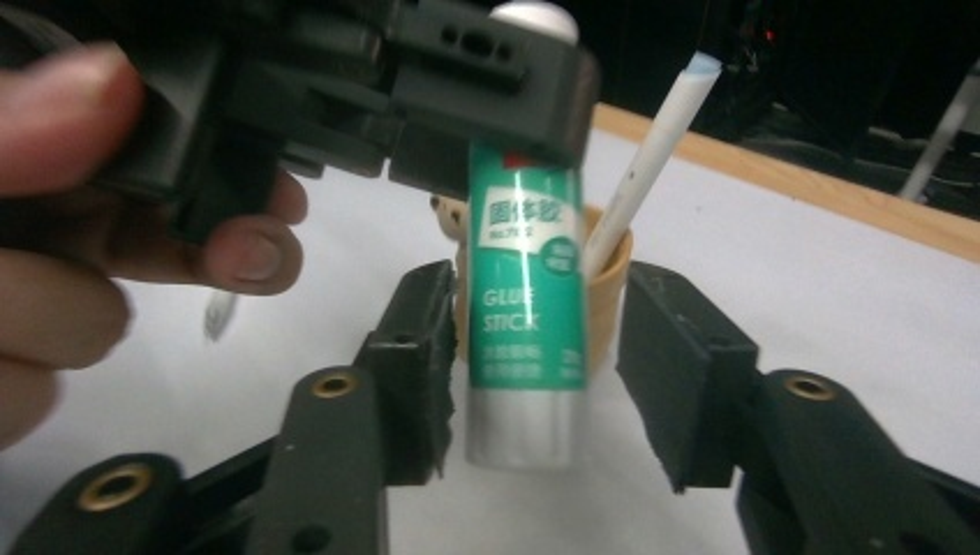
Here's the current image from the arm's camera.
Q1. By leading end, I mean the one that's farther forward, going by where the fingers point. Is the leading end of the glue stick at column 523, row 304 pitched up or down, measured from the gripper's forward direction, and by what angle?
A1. 63 degrees up

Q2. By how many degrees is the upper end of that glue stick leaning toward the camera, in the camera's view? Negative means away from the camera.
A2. -6

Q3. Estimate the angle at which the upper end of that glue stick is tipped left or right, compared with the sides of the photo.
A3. 1 degree right

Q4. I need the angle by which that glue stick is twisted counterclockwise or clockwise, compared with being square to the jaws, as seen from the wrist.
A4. 1 degree clockwise

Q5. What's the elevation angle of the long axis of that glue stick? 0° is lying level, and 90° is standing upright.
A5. 41 degrees

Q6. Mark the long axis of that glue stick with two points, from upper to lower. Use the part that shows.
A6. column 525, row 145 and column 521, row 468

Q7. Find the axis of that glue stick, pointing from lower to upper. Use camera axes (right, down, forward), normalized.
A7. x=0.02, y=-0.99, z=0.15

